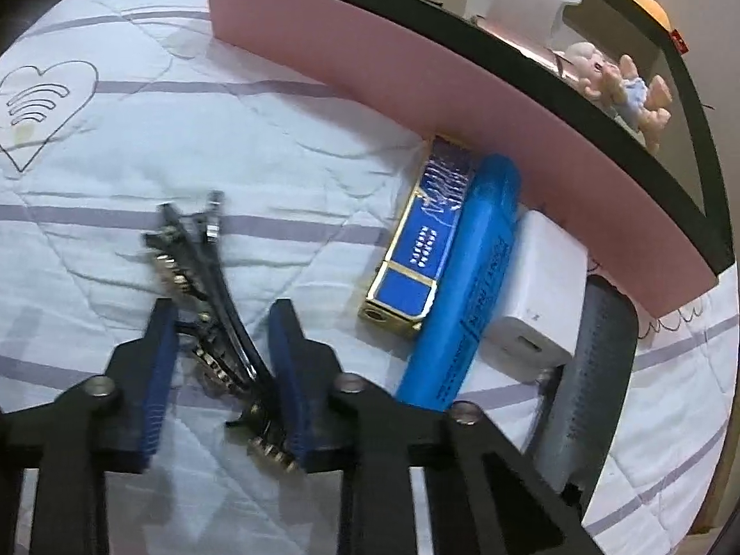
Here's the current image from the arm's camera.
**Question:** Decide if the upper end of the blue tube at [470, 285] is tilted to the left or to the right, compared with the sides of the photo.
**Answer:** to the right

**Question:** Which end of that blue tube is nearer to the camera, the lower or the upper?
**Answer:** the lower end

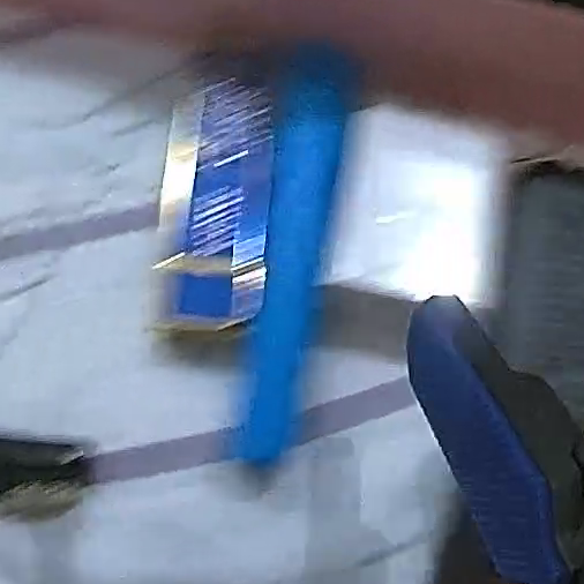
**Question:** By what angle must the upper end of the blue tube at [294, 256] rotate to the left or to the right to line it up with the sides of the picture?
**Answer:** turn it to the left by 8°

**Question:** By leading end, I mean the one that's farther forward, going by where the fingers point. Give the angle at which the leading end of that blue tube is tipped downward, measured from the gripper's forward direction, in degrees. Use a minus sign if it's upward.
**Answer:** -43

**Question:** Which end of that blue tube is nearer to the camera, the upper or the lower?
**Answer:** the lower end

